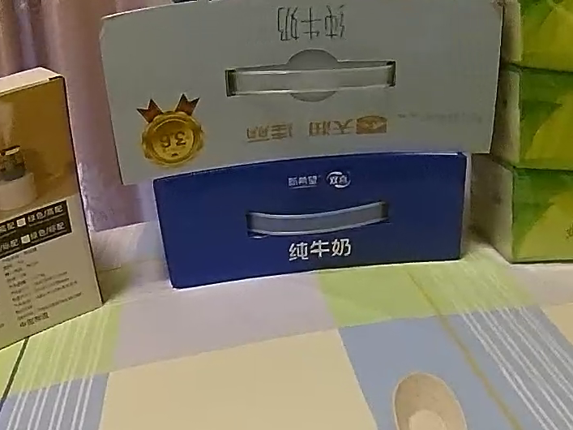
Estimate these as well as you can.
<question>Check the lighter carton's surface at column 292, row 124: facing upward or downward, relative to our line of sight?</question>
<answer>Downward</answer>
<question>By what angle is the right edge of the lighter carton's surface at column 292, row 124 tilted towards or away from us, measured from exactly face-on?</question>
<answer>9° away from us</answer>
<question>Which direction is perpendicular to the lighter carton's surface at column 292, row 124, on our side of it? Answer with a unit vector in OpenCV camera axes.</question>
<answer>(0.15, 0.31, -0.94)</answer>
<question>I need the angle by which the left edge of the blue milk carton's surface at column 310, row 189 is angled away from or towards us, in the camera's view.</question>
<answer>9° towards us</answer>
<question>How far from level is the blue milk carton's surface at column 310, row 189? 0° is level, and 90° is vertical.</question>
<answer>87°</answer>
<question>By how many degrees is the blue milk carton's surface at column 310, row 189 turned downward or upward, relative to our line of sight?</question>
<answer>13° downward</answer>
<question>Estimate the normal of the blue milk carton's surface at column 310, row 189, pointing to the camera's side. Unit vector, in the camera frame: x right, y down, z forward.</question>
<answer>(0.12, 0.27, -0.96)</answer>
